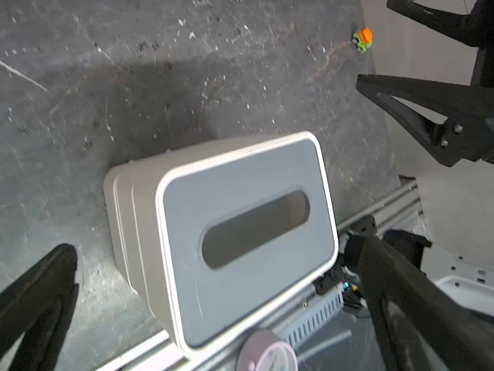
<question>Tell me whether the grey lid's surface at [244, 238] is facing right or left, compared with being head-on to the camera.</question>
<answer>Right.</answer>
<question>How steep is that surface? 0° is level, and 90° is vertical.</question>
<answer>1°.</answer>
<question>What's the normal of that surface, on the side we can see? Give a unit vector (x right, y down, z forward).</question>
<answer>[0.61, 0.03, -0.79]</answer>
